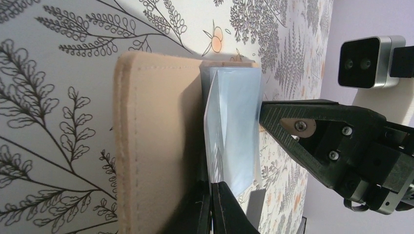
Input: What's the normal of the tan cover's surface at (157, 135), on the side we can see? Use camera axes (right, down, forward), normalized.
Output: x=0.88, y=0.05, z=-0.47
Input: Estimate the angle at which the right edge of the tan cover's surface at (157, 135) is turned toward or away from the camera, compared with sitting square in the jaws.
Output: 63° away from the camera
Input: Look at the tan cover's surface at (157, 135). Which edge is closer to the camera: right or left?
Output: the left edge
